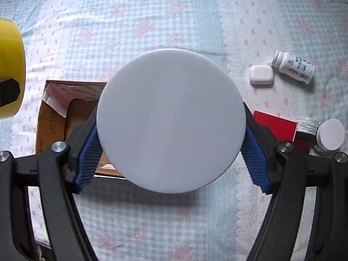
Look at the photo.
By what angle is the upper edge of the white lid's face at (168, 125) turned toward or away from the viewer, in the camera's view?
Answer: 6 degrees toward
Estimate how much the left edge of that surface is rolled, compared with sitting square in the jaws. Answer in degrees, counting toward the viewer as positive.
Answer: -4
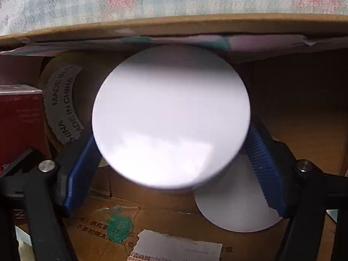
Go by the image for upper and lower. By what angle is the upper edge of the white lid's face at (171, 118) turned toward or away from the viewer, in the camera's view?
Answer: 17 degrees away
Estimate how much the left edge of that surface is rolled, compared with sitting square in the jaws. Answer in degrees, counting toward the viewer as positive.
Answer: -1
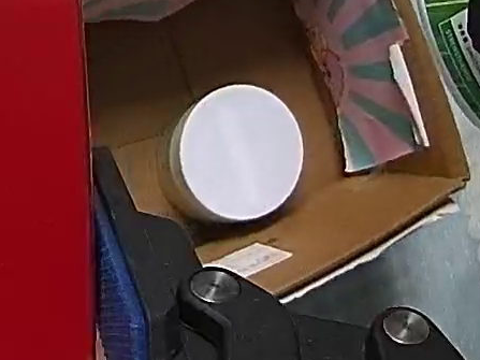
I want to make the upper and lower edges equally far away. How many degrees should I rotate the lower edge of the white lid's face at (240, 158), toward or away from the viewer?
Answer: turn it 7 degrees away from the viewer
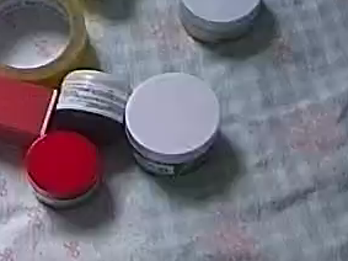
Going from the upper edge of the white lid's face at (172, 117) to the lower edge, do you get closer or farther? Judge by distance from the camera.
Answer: closer
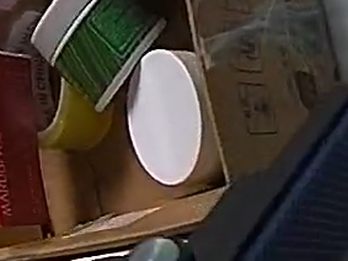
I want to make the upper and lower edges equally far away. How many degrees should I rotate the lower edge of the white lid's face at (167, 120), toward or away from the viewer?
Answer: turn it 4 degrees toward the viewer
